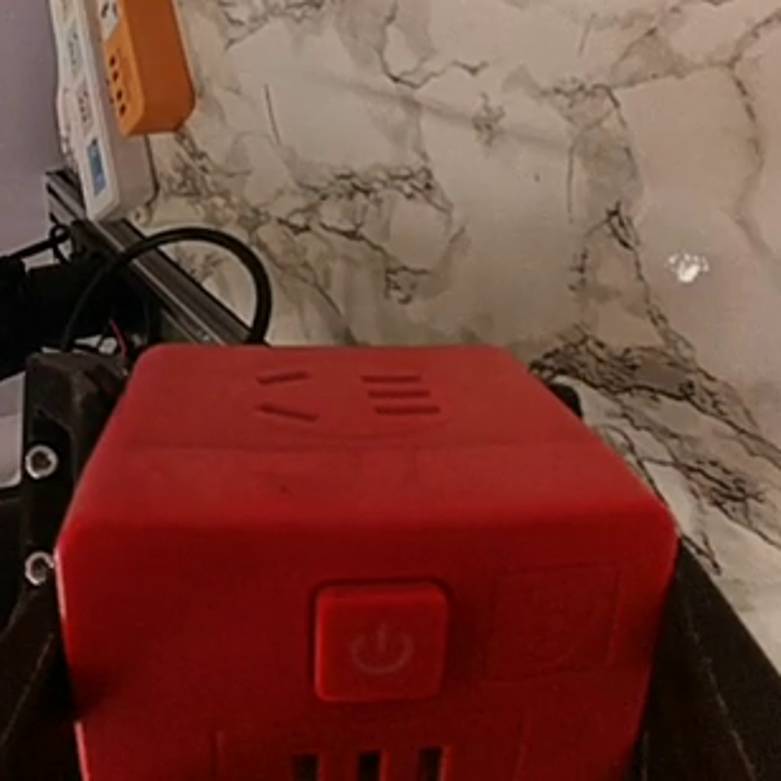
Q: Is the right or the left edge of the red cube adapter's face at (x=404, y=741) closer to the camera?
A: The left edge.
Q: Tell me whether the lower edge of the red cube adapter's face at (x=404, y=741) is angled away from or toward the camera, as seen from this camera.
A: Away from the camera.
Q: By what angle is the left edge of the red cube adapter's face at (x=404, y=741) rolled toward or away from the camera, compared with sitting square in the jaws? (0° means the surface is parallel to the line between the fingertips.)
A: 5° toward the camera.
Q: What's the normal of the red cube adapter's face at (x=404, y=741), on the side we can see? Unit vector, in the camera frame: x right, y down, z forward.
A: (0.15, 0.24, -0.96)
